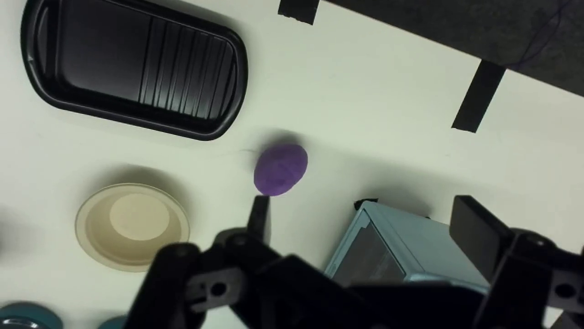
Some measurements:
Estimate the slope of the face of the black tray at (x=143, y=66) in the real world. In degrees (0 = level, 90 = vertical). 1 degree
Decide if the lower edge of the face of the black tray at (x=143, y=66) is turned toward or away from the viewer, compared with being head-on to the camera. away from the viewer
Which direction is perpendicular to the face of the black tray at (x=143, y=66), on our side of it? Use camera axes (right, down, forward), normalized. [0.15, 0.44, -0.88]
